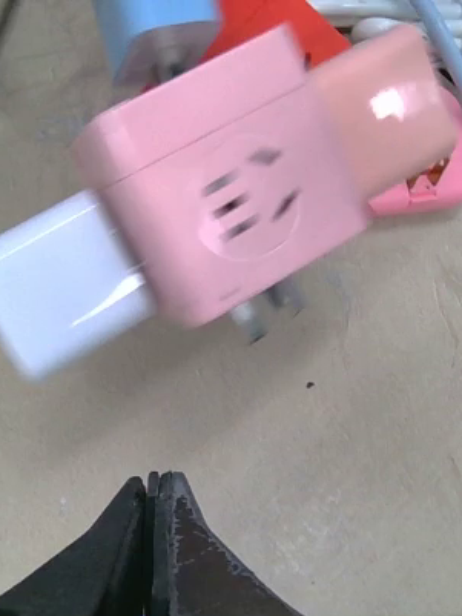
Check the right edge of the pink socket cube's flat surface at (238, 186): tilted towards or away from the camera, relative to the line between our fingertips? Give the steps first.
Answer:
Normal (right, down, forward): x=0.26, y=0.02, z=-0.96
Line between the fingertips: x=1.00, y=0.01, z=0.07
Result: away
